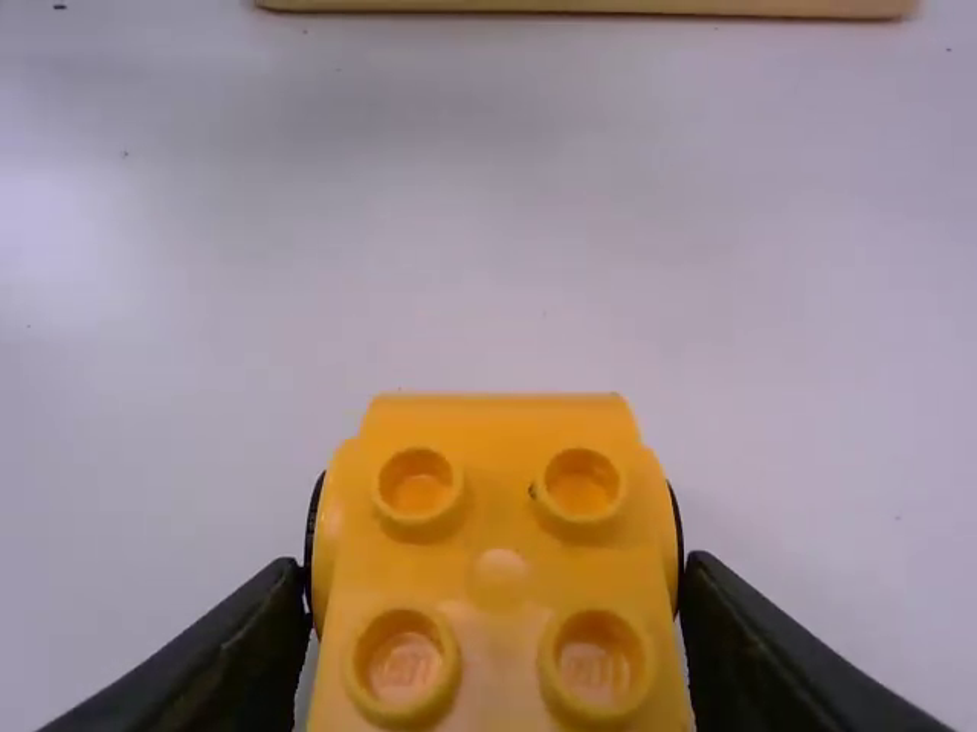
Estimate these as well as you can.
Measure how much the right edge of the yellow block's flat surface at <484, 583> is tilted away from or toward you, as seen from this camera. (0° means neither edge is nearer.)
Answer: 0°.
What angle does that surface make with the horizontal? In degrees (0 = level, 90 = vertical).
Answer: 1°.
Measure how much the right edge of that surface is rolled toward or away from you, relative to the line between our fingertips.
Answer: 2° away from me.
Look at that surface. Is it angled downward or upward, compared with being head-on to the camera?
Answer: Upward.
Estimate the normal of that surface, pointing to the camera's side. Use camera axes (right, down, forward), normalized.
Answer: (0.01, -0.65, -0.76)
